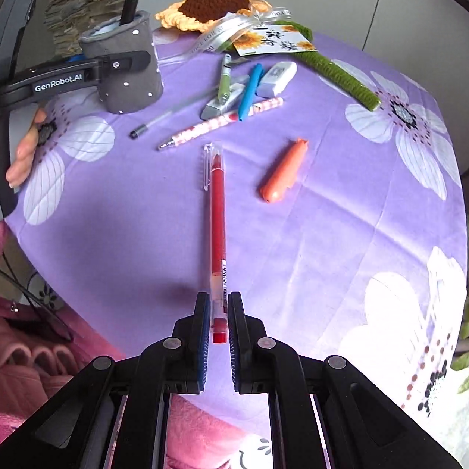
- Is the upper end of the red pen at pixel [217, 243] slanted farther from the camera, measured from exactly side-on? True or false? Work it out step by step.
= Ends: upper [215, 144]; lower [220, 343]
Axis, lower to upper (right, down, forward): [-0.06, -0.90, 0.43]
Result: True.
